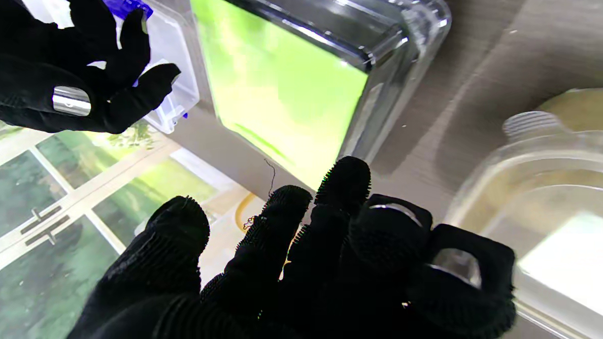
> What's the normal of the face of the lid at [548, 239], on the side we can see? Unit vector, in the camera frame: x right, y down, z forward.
(-0.61, 0.58, -0.53)
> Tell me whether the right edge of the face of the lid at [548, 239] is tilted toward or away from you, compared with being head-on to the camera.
Toward me
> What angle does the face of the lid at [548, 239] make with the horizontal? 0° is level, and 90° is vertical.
5°
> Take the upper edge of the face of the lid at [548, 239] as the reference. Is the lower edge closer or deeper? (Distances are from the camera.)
Deeper
